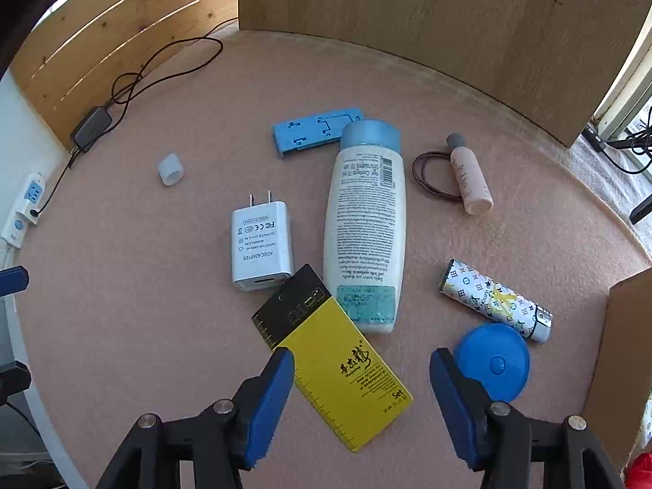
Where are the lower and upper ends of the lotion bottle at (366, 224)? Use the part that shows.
(361, 333) and (371, 116)
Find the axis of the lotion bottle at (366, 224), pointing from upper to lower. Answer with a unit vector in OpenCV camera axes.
(-0.08, 0.94, -0.34)
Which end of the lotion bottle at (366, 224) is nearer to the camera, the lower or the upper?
the lower end
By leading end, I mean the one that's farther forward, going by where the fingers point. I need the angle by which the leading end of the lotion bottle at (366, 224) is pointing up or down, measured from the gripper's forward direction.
62° up
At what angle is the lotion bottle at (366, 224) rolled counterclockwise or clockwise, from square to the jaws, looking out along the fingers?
3° clockwise
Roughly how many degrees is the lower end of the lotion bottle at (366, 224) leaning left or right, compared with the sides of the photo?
3° left
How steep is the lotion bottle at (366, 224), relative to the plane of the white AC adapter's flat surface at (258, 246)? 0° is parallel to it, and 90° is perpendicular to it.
4°
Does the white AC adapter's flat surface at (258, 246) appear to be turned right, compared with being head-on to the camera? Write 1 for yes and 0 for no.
0
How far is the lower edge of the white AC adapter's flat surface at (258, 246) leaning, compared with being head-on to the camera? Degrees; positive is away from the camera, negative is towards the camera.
-25
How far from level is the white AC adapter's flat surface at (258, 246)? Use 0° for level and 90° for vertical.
1°
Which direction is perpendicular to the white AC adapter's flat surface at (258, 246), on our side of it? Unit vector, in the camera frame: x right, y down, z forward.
(-0.08, -0.41, -0.91)
